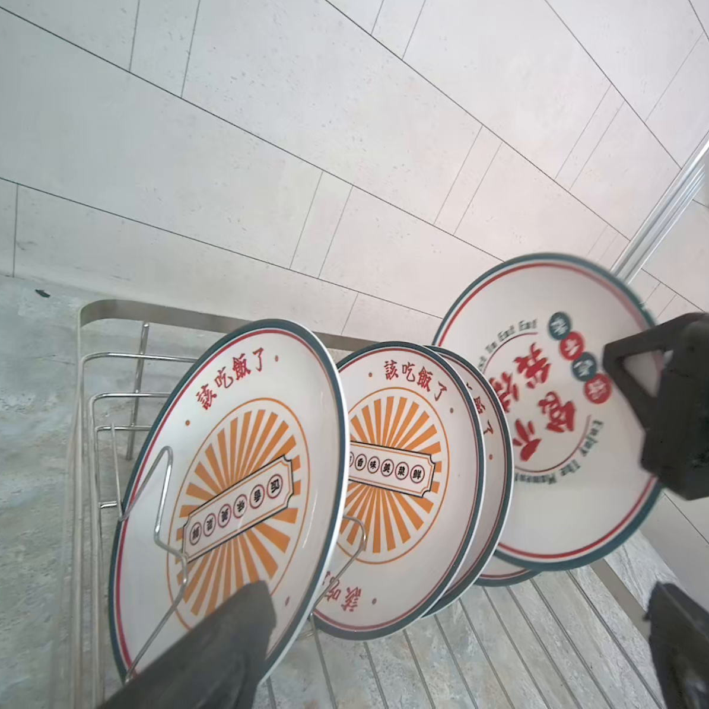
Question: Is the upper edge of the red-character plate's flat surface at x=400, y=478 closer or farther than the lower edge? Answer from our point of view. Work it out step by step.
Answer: Normal (right, down, forward): x=-0.68, y=-0.37, z=-0.63
Result: farther

